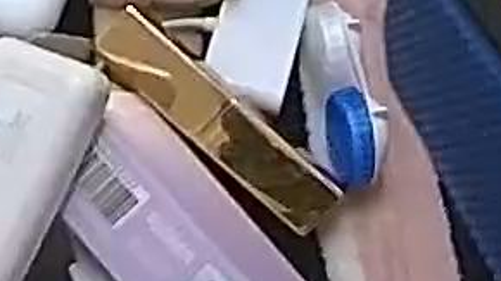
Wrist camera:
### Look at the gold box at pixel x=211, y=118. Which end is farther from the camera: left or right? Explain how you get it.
Ends: right x=326, y=221; left x=97, y=12
Axis, left to right (right, down, forward): x=0.72, y=0.67, z=-0.19
Result: the left end

